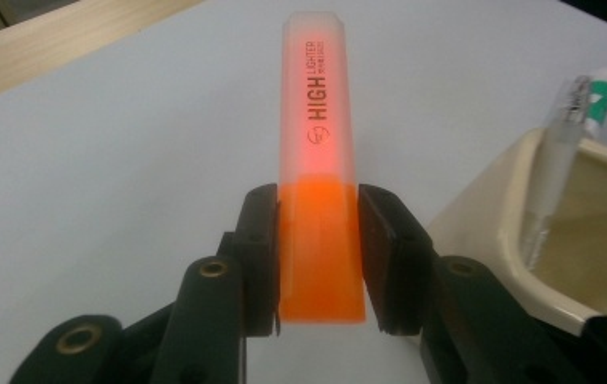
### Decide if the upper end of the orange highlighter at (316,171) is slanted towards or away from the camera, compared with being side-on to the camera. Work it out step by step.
Ends: upper (311,12); lower (321,322)
Axis, lower to upper (right, down, forward): x=-0.01, y=-0.90, z=0.44
Result: away from the camera

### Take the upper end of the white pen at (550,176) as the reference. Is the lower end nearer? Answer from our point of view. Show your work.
Ends: lower (522,265); upper (582,77)
Axis, upper to lower (right, down, forward): x=0.01, y=0.91, z=0.42
Result: no

